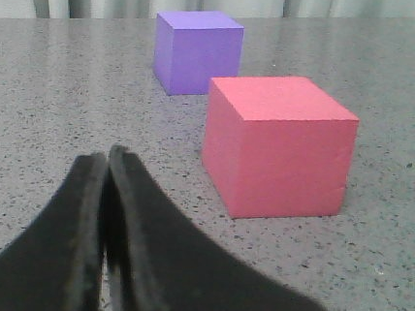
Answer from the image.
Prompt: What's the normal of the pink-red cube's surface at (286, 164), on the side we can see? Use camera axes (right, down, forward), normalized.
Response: (0.23, 0.51, -0.83)

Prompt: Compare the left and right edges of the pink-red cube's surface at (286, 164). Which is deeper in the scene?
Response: The right edge

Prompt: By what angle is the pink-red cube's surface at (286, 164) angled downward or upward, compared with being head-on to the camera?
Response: Downward by 33°

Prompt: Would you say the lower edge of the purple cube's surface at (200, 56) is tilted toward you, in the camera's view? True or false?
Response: False

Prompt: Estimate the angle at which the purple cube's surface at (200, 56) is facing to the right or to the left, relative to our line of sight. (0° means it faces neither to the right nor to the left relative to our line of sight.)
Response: To the right by 18°

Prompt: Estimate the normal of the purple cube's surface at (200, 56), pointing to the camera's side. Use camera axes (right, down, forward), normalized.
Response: (0.29, 0.51, -0.81)

